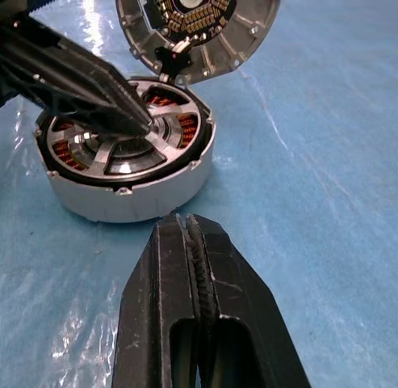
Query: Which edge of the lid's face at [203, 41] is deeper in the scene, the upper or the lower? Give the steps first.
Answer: Normal (right, down, forward): x=-0.20, y=0.54, z=-0.82
Result: lower
